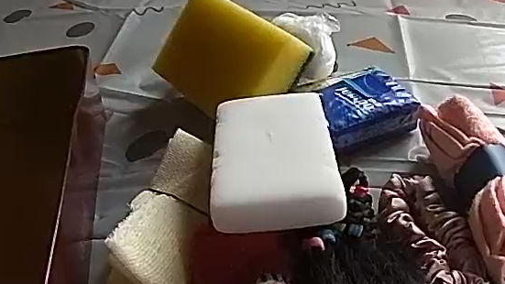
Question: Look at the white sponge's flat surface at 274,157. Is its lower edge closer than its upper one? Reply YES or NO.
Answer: YES

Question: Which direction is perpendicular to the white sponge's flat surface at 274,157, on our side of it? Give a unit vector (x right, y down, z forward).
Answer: x=-0.11, y=-0.82, z=-0.56

